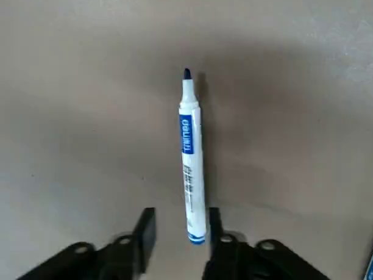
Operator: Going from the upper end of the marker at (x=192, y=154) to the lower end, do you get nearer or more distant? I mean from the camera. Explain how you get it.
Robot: Ends: lower (x=198, y=244); upper (x=186, y=68)
Axis, upper to lower (right, down, forward): (0.07, 0.96, 0.27)
Result: More distant
